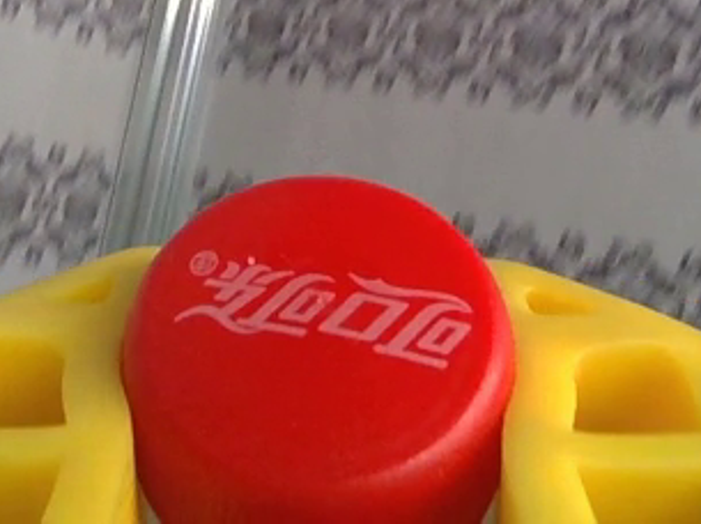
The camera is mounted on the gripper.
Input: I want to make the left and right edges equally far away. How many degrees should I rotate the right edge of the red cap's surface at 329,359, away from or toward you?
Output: Turn it 1° toward me
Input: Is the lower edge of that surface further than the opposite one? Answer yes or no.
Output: No
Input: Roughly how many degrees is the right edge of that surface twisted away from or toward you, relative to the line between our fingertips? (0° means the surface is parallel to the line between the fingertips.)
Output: 0°
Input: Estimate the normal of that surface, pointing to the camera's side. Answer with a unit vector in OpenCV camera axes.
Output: x=0.03, y=-0.47, z=-0.88
